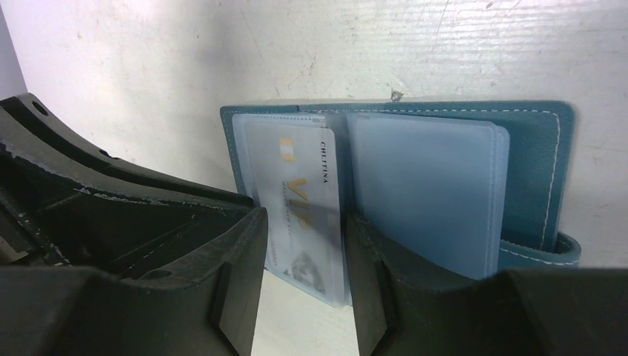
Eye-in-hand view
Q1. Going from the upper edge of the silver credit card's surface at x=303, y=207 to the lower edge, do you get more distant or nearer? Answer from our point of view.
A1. More distant.

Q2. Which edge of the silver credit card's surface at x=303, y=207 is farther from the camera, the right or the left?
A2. The left edge.

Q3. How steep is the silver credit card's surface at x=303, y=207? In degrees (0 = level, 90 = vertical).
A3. 3°.

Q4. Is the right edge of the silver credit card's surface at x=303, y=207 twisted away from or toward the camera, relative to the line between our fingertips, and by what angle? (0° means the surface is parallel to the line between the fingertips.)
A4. Toward the camera by 40°.

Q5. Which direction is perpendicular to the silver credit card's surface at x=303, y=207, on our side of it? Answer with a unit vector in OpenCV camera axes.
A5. x=-0.64, y=0.30, z=-0.71

